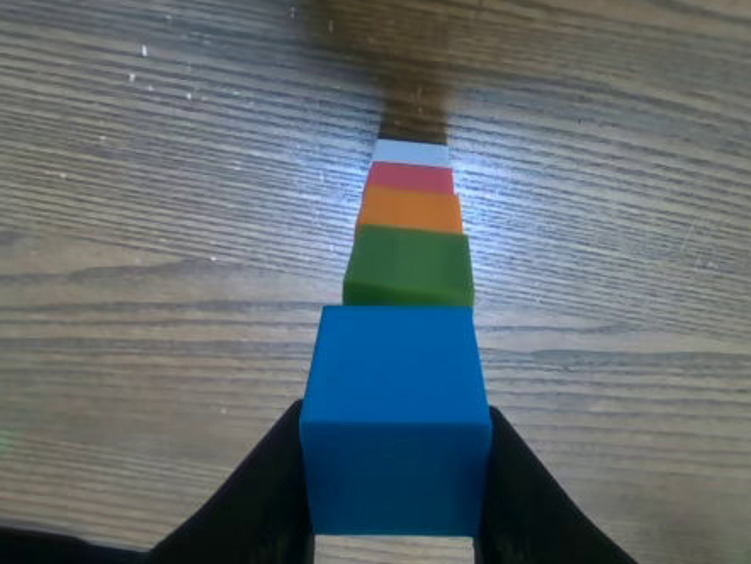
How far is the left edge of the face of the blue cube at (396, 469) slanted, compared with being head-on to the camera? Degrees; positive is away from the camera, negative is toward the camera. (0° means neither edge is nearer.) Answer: 3
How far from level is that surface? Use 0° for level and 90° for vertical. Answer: 3°
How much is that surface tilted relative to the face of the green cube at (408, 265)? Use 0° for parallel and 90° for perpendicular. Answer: 81°
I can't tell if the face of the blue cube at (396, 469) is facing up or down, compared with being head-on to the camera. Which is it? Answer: down
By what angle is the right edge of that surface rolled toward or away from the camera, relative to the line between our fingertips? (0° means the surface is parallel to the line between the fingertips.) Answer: away from the camera by 2°
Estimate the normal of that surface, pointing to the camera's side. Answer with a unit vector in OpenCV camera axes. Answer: x=-0.07, y=0.45, z=-0.89
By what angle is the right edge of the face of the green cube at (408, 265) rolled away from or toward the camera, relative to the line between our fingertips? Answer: away from the camera by 6°
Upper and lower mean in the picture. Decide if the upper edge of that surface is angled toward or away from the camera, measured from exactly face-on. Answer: away from the camera
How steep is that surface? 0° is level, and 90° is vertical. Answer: 84°
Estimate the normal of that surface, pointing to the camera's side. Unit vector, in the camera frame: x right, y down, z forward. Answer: x=0.04, y=-0.81, z=-0.58
